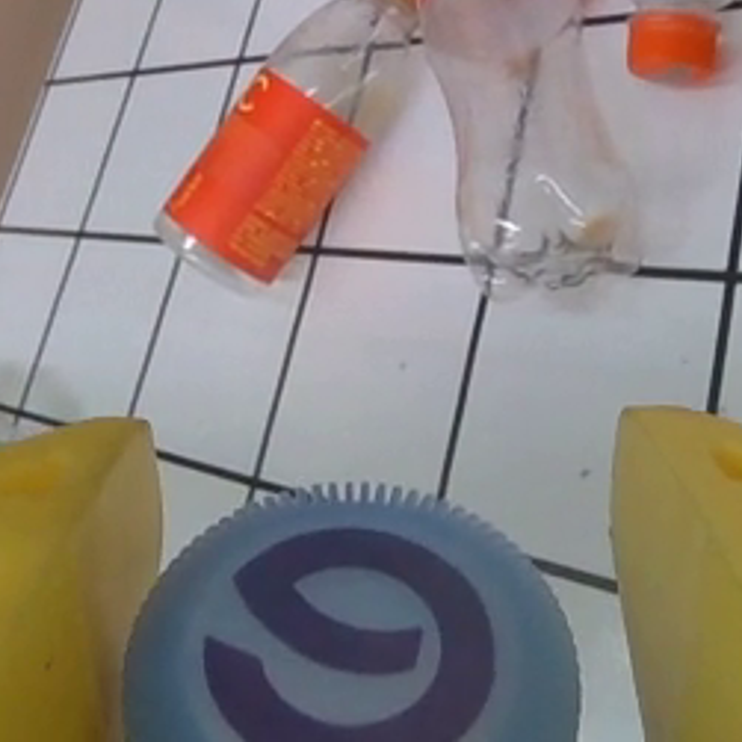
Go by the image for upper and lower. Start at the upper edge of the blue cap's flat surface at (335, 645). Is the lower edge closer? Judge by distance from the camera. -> yes
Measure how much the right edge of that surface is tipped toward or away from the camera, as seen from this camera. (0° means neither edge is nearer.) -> toward by 2 deg
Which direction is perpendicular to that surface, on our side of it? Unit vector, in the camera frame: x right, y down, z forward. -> [-0.01, -0.66, -0.75]
